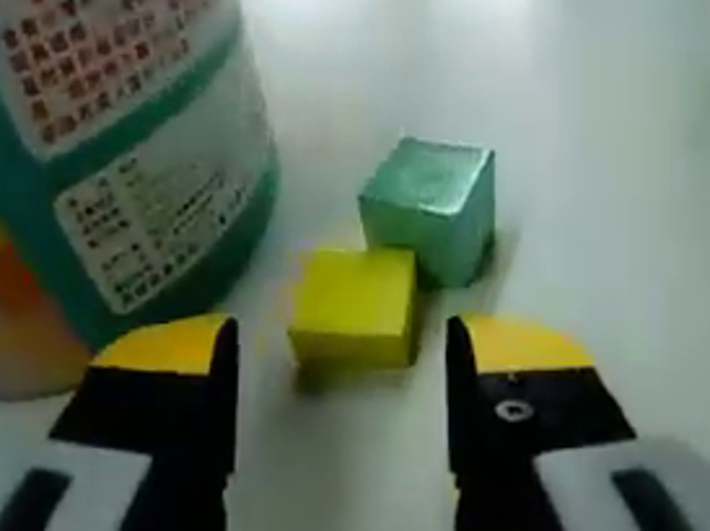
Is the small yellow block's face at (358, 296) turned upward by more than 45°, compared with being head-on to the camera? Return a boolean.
False

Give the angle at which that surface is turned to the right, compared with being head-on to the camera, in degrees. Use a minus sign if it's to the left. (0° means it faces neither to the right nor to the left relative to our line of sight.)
-10

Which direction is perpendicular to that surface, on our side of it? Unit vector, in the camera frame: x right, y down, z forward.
(-0.15, -0.62, -0.77)

